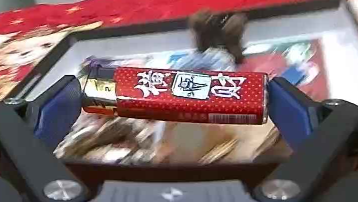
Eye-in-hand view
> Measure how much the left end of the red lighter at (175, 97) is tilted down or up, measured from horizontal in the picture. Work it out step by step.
Ends: left (83, 91); right (267, 98)
Result: 2° up
